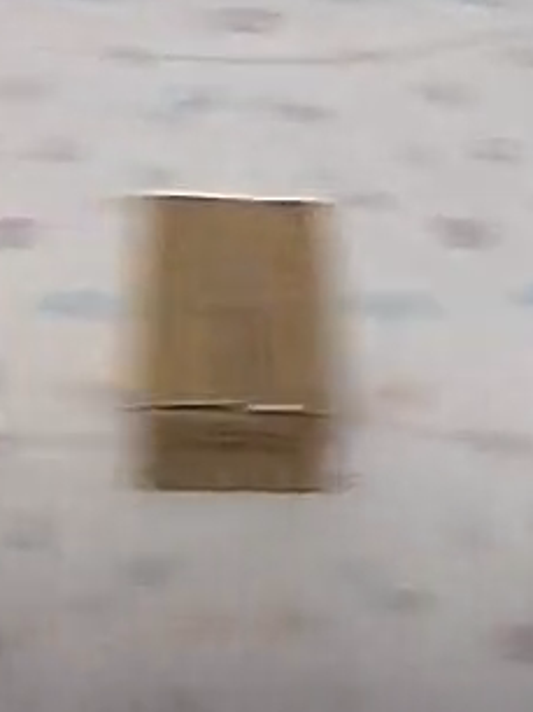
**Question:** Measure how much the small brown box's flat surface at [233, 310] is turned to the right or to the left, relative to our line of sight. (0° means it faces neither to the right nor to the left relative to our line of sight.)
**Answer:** To the right by 3°

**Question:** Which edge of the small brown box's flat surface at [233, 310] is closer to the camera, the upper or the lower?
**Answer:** The lower edge

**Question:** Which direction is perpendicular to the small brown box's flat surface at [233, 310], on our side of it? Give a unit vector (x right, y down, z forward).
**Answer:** [0.06, -0.55, -0.83]

